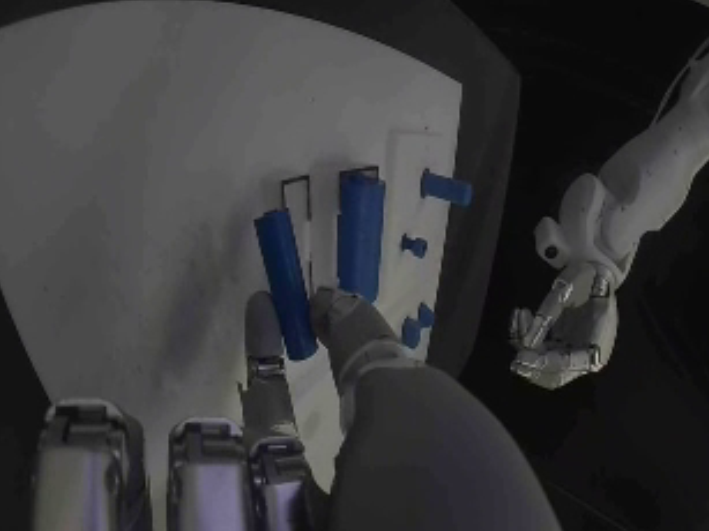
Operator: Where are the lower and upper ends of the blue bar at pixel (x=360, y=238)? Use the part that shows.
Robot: (x=356, y=300) and (x=363, y=174)
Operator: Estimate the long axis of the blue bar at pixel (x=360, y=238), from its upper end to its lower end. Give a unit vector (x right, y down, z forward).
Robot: [-0.06, 0.93, 0.36]
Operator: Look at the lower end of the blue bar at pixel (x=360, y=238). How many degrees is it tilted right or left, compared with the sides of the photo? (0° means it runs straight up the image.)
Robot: Left by 3°.
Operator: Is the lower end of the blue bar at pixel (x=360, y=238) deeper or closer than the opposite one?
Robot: Deeper.
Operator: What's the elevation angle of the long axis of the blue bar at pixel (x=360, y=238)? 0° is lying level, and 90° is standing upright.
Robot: 1°.
